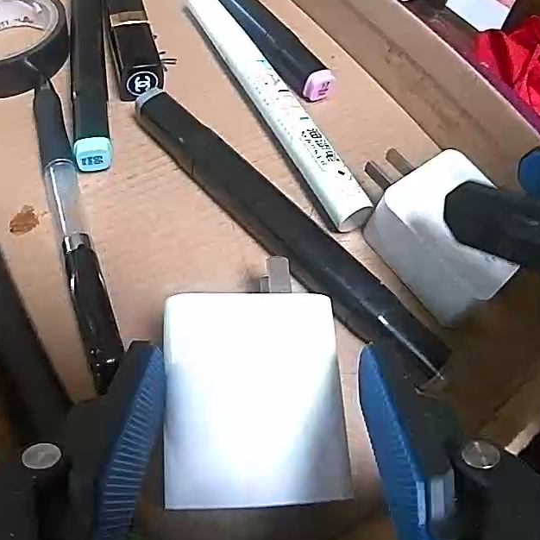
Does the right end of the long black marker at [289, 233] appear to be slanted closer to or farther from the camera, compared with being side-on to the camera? Closer
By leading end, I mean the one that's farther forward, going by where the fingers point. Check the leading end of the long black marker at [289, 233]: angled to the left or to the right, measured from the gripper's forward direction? Left
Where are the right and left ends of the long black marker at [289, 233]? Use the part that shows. [440, 368] and [138, 98]
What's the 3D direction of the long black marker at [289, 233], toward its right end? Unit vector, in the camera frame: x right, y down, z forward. (0.71, 0.66, -0.23)
